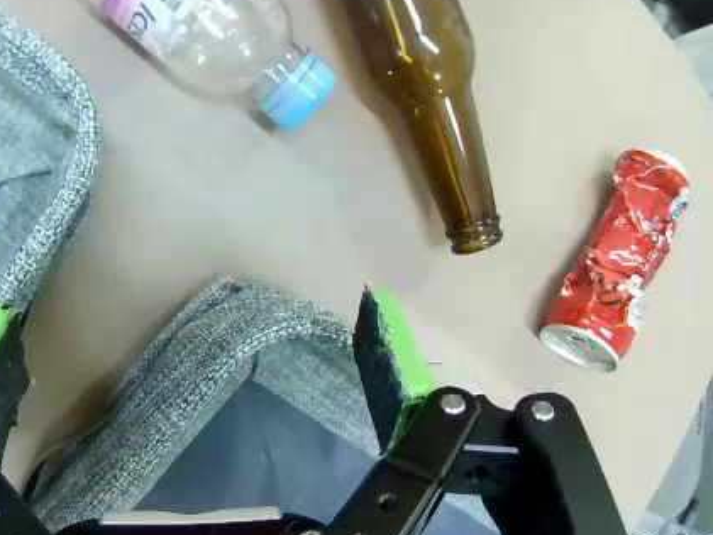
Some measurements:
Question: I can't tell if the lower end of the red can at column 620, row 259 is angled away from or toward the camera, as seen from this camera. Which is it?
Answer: Toward the camera.

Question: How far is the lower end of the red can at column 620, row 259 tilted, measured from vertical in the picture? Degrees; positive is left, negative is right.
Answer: 24

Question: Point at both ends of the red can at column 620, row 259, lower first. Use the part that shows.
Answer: column 569, row 361 and column 663, row 153

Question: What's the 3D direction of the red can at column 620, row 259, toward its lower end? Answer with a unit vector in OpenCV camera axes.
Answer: (-0.56, 0.80, -0.20)

